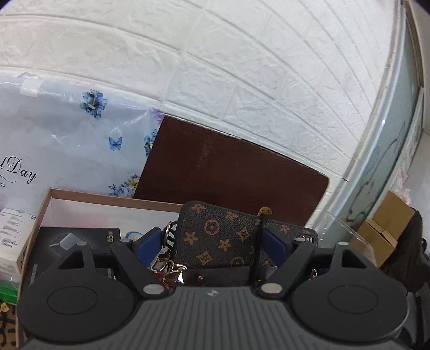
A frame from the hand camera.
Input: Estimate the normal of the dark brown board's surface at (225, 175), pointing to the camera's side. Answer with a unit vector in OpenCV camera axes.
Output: x=0.43, y=0.43, z=-0.79
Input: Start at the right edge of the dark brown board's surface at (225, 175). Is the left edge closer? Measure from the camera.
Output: yes
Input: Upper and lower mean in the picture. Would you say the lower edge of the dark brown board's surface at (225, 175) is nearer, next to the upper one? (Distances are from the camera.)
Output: no
